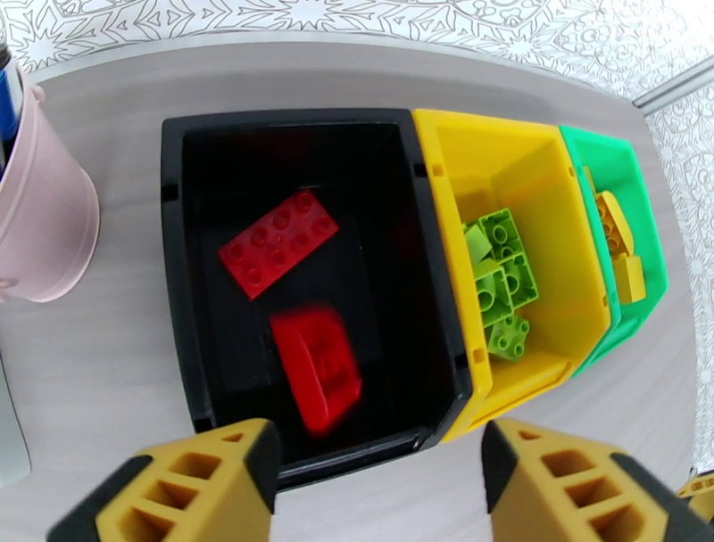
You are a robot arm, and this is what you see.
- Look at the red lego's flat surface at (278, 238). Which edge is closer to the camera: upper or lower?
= The lower edge
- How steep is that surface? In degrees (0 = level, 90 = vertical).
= 9°
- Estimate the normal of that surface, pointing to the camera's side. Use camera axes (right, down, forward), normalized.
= (0.24, -0.07, -0.97)
